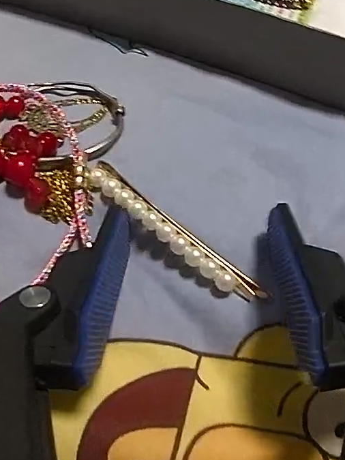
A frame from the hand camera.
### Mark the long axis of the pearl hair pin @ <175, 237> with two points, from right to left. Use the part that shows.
<262, 303> and <90, 167>

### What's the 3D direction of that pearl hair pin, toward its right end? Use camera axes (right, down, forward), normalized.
[0.77, 0.62, -0.16]

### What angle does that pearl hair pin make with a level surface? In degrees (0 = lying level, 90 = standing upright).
7°

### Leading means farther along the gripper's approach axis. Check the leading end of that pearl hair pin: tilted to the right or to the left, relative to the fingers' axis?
Left

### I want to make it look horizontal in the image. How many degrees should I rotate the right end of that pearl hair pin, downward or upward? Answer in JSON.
{"turn": "up", "degrees": 38}

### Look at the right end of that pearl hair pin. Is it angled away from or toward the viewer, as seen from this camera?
Toward

